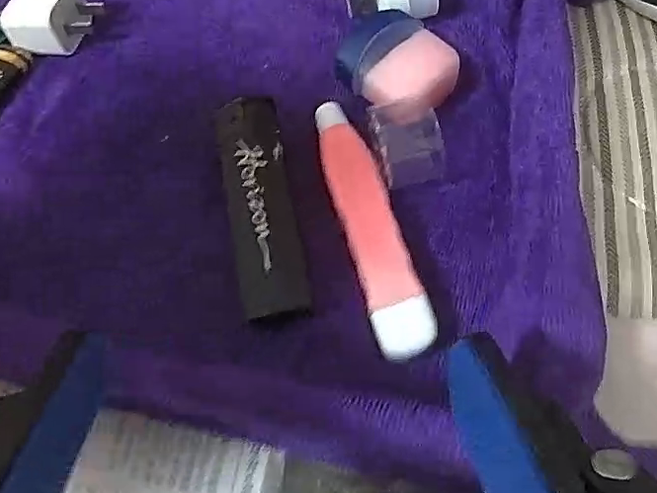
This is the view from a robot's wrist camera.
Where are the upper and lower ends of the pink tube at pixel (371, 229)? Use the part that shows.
(324, 104) and (416, 356)
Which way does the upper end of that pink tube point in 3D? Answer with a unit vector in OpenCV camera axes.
x=-0.27, y=-0.84, z=0.46
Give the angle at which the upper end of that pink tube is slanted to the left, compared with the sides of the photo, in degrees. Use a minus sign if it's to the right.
20
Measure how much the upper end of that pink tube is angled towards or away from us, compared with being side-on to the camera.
29° away from us
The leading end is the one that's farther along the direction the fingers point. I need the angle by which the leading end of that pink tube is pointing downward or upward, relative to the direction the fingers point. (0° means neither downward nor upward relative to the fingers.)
39° upward
